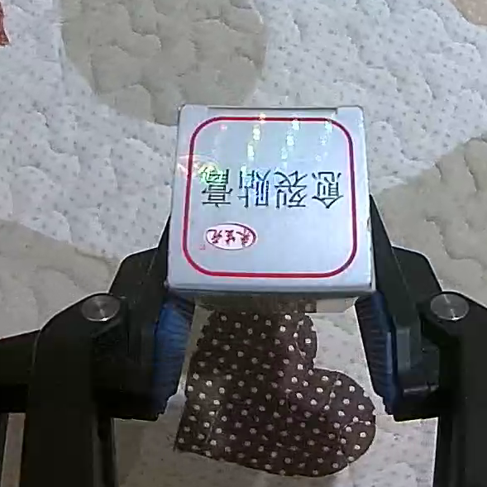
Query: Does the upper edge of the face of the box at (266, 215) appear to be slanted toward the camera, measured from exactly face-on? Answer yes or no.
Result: no
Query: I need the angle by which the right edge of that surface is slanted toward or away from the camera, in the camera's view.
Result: toward by 3°
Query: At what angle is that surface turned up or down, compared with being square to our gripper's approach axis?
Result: up by 41°
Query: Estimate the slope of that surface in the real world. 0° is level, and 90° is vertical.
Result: 5°
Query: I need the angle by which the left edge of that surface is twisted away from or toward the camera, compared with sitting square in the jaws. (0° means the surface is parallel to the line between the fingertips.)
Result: away by 3°
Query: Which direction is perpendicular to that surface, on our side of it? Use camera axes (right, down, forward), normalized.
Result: [-0.09, -0.13, -0.99]
